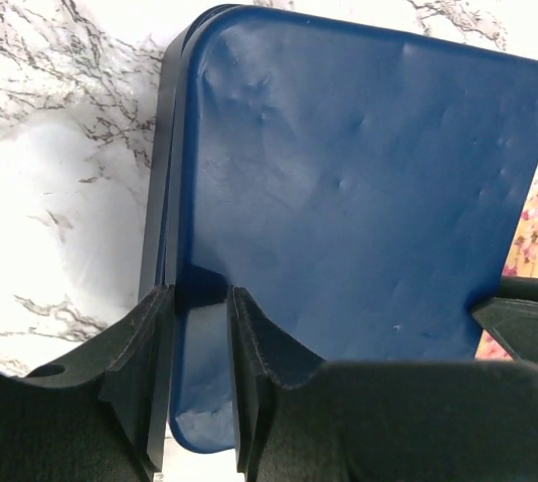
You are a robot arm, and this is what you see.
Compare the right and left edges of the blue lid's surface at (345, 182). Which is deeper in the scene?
The right edge
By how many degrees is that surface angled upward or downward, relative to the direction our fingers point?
Upward by 31 deg
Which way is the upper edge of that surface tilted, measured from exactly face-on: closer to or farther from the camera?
Closer to the camera
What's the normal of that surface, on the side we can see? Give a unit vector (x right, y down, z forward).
[0.45, 0.29, -0.84]
